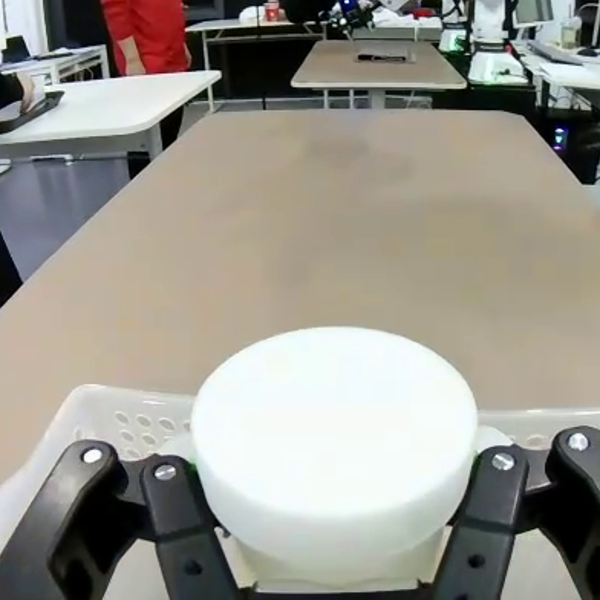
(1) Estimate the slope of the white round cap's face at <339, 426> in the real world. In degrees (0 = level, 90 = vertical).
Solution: 3 degrees
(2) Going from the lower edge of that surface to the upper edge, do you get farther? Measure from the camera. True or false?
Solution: True
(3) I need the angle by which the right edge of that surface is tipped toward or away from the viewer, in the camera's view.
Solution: 4 degrees toward
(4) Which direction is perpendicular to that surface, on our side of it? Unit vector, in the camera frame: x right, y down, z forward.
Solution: (-0.08, -0.83, -0.56)
